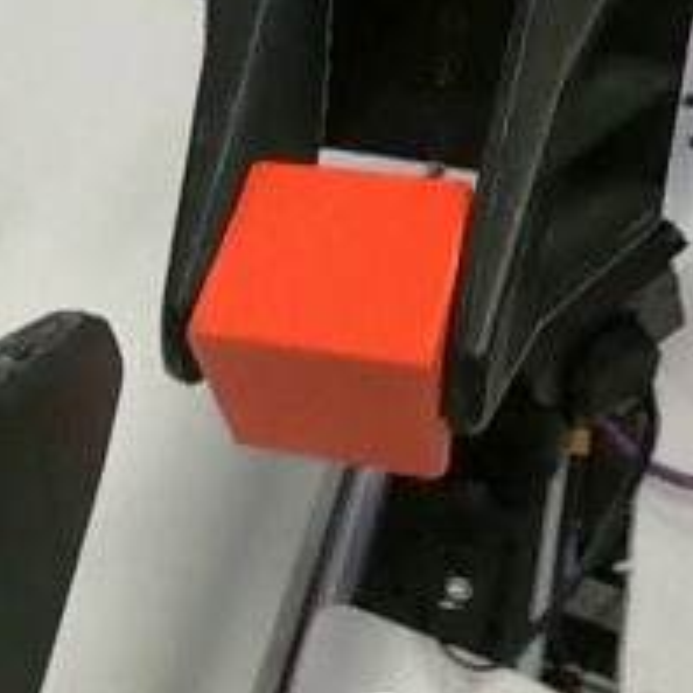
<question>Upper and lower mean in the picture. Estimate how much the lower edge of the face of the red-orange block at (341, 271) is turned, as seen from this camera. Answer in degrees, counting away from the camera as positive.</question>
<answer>-35</answer>
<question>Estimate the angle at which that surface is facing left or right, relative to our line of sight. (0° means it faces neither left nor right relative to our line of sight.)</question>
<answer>9 degrees left.</answer>
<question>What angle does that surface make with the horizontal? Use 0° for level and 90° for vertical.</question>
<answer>30 degrees.</answer>
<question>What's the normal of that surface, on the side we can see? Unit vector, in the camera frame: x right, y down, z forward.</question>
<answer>x=-0.13, y=-0.52, z=-0.84</answer>
